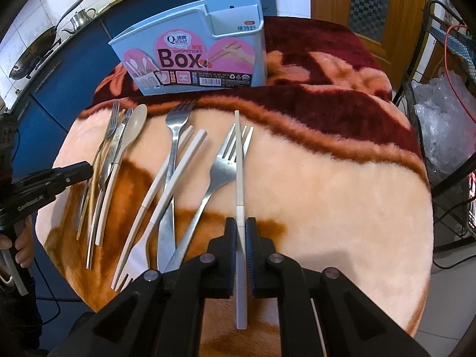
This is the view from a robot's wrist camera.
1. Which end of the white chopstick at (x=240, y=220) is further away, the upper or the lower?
The upper end
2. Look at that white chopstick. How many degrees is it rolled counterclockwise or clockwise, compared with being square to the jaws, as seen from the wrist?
1 deg counterclockwise
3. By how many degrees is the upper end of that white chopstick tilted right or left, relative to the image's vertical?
1 deg left
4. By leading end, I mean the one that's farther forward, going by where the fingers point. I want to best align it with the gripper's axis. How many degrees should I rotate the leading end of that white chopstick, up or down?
Turn it 48 deg down
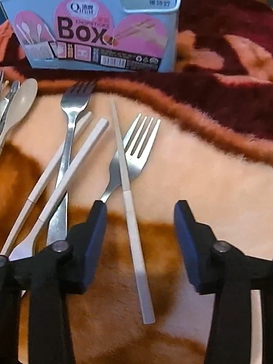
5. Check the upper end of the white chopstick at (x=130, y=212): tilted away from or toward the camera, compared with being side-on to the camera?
Away from the camera
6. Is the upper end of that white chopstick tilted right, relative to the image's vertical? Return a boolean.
False
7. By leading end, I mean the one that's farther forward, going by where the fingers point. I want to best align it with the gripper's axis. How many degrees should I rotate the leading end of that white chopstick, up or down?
Turn it 41 deg down
